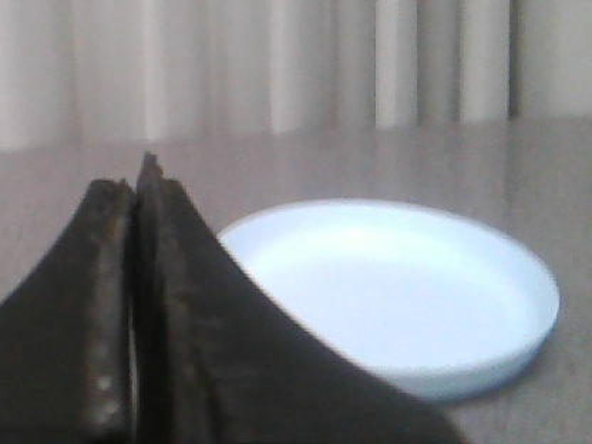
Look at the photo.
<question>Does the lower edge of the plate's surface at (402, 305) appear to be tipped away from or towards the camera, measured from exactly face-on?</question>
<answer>towards the camera</answer>
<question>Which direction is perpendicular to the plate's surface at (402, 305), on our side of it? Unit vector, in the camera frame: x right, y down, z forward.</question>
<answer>x=-0.01, y=-0.92, z=-0.39</answer>
